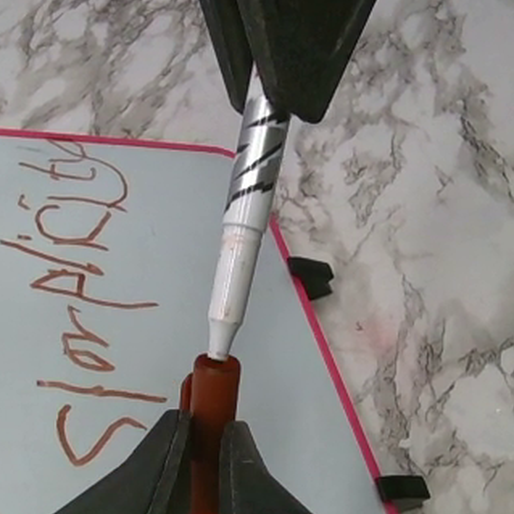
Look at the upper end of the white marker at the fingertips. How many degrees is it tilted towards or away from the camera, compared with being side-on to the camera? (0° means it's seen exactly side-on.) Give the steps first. Ends: upper (274, 72); lower (217, 359)
Axis, lower to upper (right, down, forward): x=0.20, y=-0.98, z=0.07
Result: 7 degrees away
